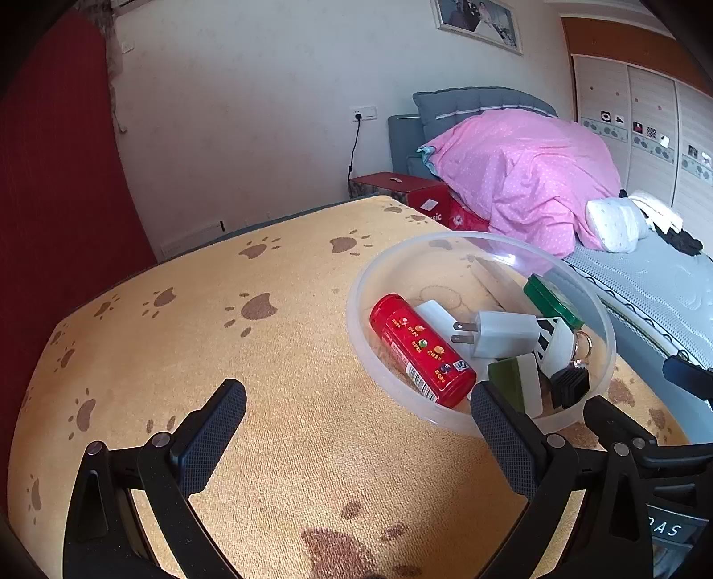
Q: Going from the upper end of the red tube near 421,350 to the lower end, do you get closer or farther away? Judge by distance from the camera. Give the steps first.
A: Ends: lower 462,401; upper 379,299
Axis, upper to lower (right, down, forward): x=0.41, y=0.53, z=-0.74
Result: Closer.
